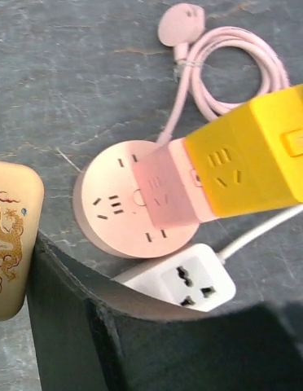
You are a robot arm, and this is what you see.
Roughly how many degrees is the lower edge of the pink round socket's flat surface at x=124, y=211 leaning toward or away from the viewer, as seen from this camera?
Toward by 8°.
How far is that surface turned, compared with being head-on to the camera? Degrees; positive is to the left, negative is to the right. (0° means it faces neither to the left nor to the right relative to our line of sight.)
-21
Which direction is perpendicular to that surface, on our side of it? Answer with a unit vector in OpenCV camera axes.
(0.41, -0.18, -0.89)
